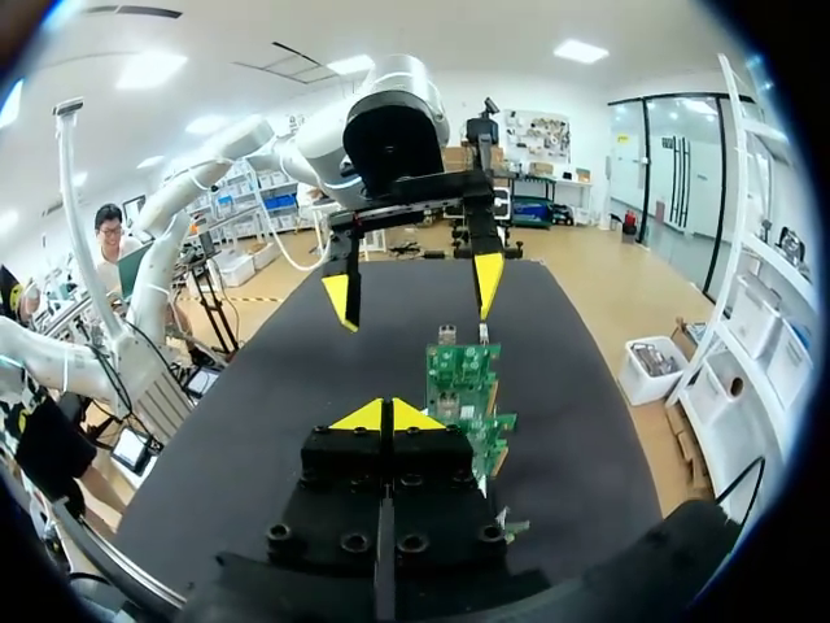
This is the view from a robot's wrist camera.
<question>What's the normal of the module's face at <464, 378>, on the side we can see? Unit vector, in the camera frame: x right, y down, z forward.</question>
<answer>x=-0.08, y=0.49, z=-0.87</answer>
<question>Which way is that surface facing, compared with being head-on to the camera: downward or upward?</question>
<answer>down</answer>
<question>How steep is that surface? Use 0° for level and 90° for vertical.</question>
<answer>87 deg</answer>
